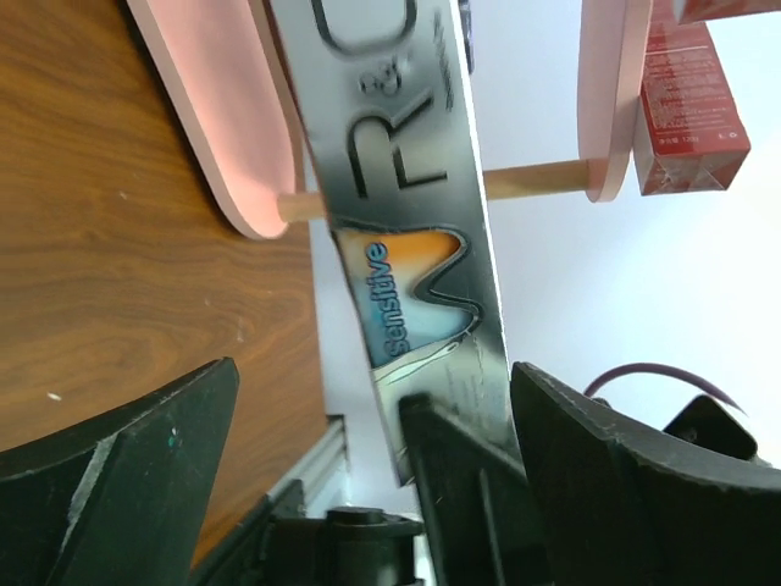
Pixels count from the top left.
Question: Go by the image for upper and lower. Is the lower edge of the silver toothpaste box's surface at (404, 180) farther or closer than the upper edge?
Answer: farther

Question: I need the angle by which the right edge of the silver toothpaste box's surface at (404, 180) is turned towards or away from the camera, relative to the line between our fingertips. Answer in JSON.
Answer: {"direction": "towards", "degrees": 1}

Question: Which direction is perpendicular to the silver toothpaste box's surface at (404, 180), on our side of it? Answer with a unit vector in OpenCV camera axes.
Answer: [-0.01, 0.38, -0.92]

